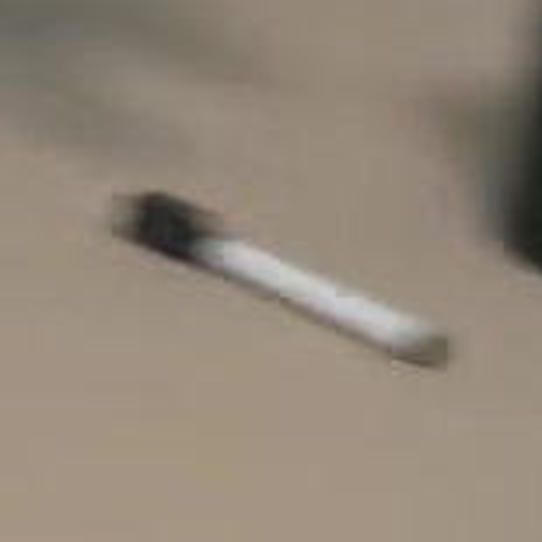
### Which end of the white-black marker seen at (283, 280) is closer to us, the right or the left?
Right

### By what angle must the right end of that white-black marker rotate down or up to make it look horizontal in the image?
Turn it up by 25 degrees

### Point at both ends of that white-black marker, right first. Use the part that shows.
(447, 357) and (120, 204)

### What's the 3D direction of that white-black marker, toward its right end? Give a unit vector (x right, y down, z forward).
x=0.80, y=0.38, z=-0.46

